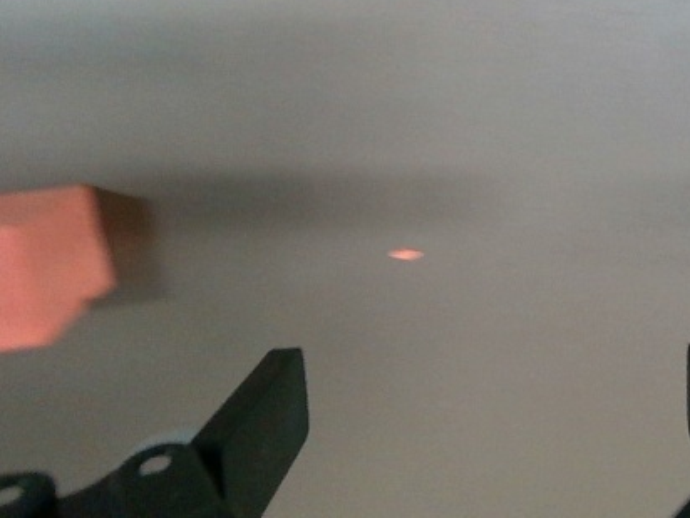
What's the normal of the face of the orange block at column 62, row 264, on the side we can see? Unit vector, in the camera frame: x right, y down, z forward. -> x=0.97, y=-0.18, z=-0.15
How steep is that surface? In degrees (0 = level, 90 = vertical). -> 86°
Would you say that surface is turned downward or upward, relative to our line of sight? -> up
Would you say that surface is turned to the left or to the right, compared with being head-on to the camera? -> right
